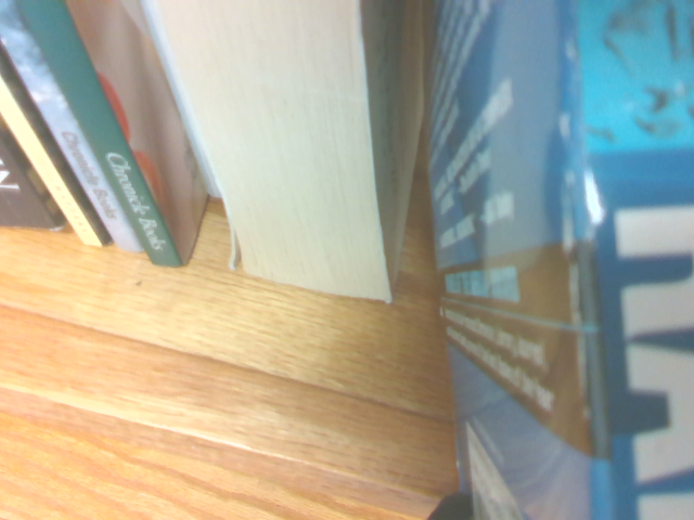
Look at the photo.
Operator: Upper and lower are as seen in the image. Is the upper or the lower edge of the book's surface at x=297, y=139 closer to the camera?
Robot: upper
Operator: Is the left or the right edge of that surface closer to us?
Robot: right
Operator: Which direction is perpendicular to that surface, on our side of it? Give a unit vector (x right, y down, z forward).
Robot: (-0.12, 0.81, -0.58)
